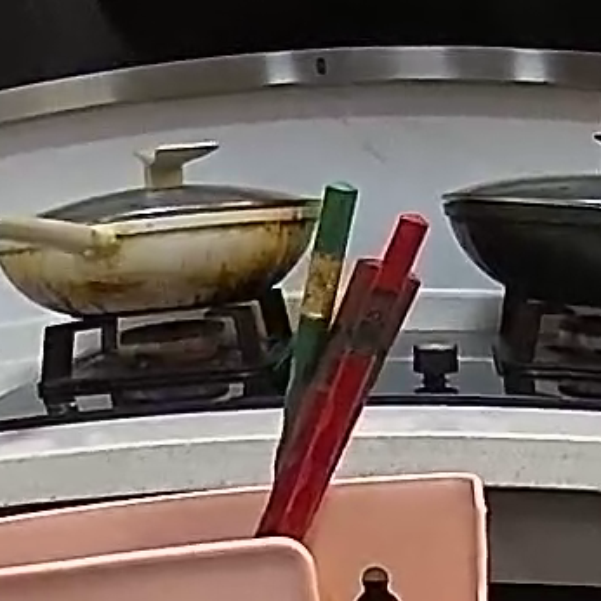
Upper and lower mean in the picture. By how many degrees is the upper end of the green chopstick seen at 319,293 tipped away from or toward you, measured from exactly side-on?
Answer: 7 degrees toward
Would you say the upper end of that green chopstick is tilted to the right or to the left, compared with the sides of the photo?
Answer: right
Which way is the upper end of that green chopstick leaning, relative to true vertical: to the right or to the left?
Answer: right
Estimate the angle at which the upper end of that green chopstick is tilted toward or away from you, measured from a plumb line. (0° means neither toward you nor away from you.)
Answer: 3 degrees toward
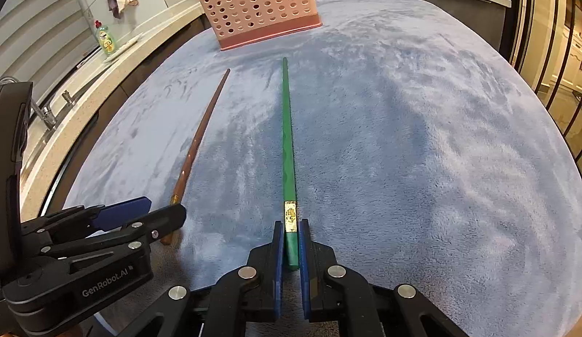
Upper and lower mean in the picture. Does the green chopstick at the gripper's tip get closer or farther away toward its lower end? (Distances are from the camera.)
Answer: closer
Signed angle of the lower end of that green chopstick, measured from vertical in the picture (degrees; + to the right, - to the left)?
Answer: 2
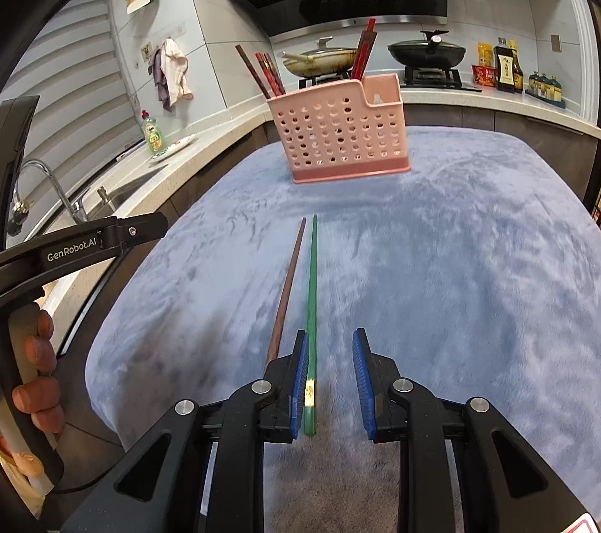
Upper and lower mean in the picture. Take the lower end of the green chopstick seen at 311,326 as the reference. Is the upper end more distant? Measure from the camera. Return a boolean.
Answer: true
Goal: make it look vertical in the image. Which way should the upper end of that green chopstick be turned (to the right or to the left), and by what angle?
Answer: turn it 1 degree left
